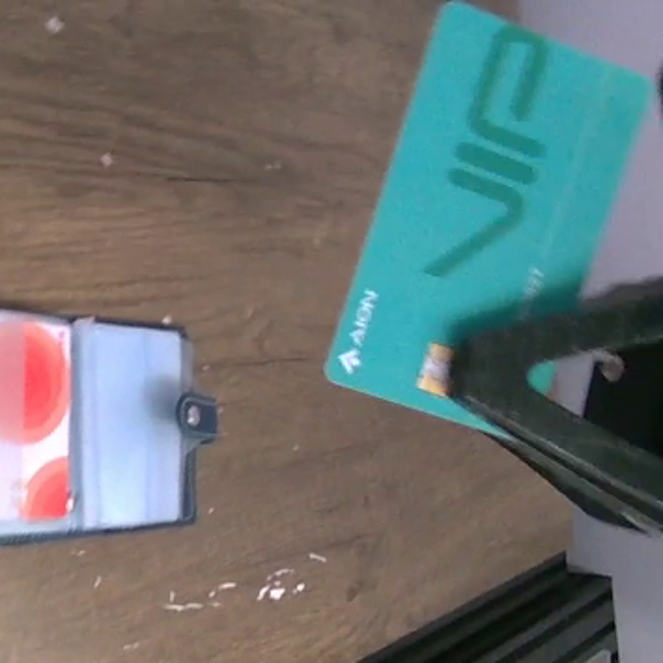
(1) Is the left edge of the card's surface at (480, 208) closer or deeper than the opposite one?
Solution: closer
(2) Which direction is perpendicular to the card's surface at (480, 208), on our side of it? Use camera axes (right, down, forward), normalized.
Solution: (0.40, -0.02, -0.92)
